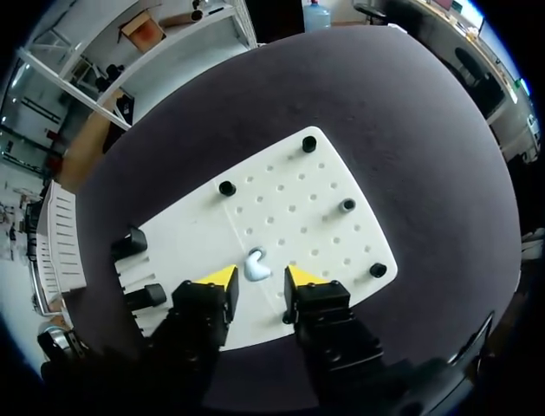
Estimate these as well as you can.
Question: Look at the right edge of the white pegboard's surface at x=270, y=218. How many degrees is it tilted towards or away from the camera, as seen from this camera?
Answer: towards by 9°

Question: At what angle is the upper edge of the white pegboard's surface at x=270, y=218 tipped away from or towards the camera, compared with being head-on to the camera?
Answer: away by 5°

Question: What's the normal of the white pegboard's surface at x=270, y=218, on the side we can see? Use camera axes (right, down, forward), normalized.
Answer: [-0.15, -0.15, -0.98]

